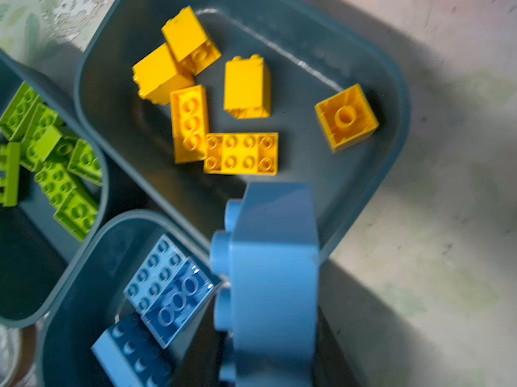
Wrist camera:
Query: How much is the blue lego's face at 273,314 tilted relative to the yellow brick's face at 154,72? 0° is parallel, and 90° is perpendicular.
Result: 24°
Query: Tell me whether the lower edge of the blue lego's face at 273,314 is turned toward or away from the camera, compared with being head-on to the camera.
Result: away
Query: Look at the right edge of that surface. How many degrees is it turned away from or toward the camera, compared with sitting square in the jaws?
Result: 5° toward
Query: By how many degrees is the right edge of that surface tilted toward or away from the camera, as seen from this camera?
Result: 2° toward
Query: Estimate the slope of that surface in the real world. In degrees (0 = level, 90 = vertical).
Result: 24°
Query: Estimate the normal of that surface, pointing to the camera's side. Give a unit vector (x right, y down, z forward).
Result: (-0.07, 0.39, -0.92)
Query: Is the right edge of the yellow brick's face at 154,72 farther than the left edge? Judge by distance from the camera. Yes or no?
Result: no
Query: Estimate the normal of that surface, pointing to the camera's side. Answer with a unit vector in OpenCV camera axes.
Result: (-0.30, 0.05, -0.95)
